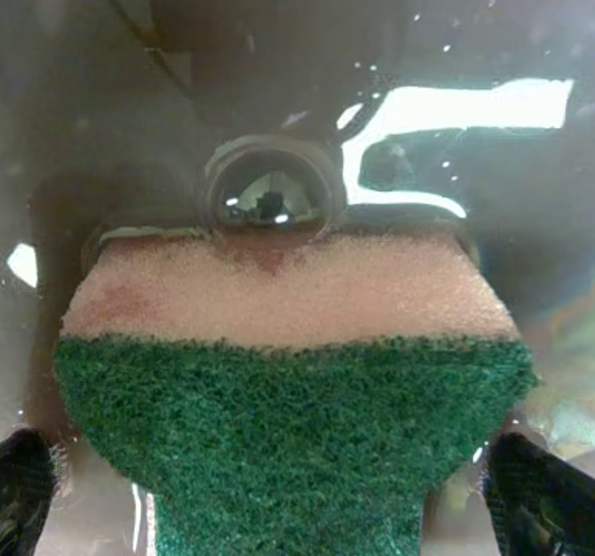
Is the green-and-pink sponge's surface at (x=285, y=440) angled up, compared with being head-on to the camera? No
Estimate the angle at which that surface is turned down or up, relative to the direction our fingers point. 4° down
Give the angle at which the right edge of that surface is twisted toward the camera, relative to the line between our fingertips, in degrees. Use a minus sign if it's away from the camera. 1
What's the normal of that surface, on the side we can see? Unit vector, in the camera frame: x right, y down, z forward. [0.02, 0.49, -0.87]
